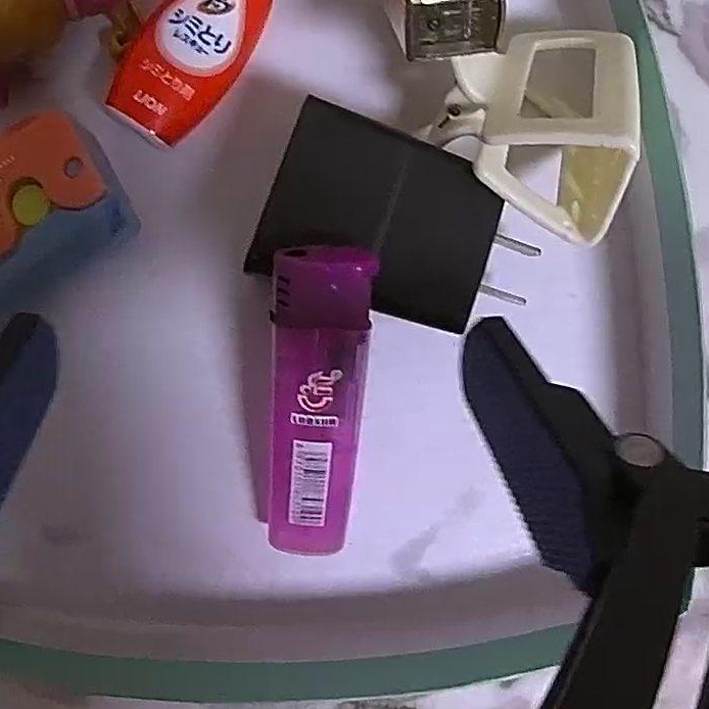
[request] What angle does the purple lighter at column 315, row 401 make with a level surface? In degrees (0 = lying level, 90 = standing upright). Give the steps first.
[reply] Ends: upper column 322, row 246; lower column 304, row 553
Axis, lower to upper (right, down, forward): [0.06, -0.88, -0.48]
Up: [0.06, 0.08, -1.00]
Result: 24 degrees
